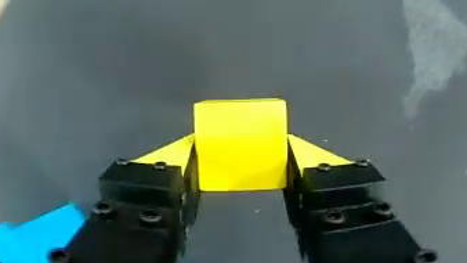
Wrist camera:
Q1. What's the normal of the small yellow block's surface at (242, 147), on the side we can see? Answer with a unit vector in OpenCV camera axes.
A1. [-0.04, 0.16, -0.99]

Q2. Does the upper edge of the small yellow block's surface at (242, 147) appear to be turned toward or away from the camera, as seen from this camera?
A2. toward the camera

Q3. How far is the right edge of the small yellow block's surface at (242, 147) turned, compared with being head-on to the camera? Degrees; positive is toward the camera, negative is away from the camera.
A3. 1

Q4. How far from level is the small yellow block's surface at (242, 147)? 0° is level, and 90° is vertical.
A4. 7°

